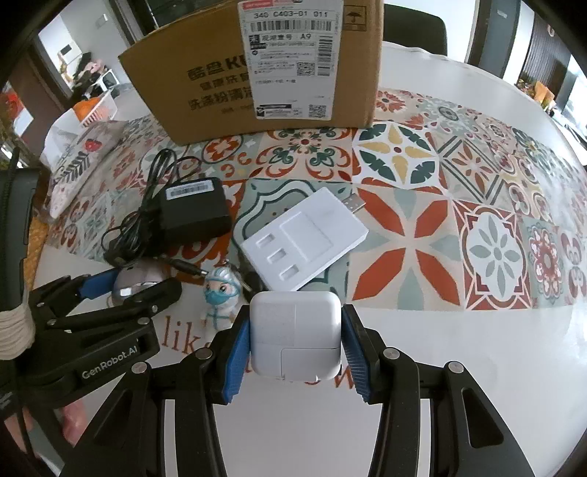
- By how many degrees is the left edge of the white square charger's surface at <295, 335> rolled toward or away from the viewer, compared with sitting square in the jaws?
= Away from the viewer by 5°.
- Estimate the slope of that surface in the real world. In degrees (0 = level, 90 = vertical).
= 3°.
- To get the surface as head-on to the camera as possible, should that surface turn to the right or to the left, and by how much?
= Turn it to the right by 5°.
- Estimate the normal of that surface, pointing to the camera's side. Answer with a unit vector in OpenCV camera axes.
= [-0.09, -0.40, -0.91]
